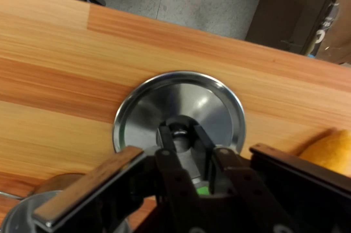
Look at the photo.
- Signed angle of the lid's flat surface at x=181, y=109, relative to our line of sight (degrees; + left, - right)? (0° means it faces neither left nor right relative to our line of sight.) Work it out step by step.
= Normal (right, down, forward): [0.13, 0.35, -0.93]
Result: -10
